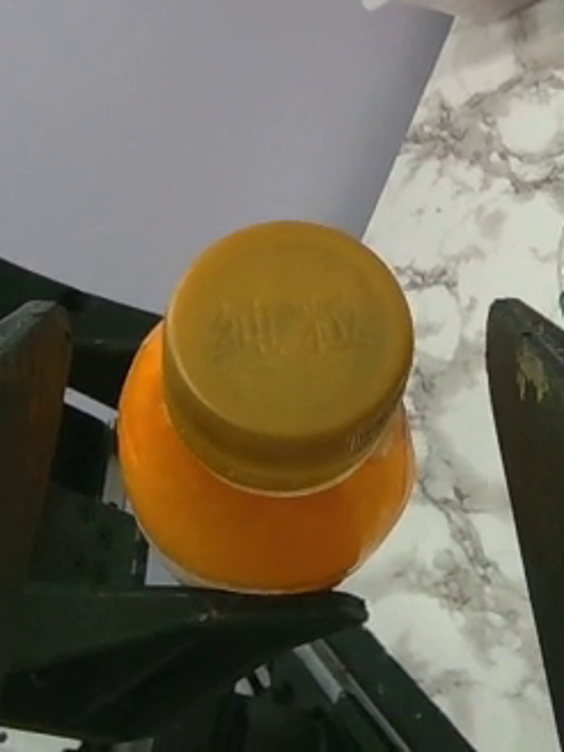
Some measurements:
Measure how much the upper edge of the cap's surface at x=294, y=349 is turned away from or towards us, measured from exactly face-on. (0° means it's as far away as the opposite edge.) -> 22 deg away.
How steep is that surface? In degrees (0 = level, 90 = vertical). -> 62 deg.
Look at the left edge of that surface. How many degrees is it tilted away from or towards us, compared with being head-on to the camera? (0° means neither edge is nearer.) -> 1 deg towards.
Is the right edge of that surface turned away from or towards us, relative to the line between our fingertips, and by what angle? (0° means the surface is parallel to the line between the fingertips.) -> 3 deg away.
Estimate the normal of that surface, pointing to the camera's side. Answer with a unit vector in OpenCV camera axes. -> (0.01, -0.35, -0.94)
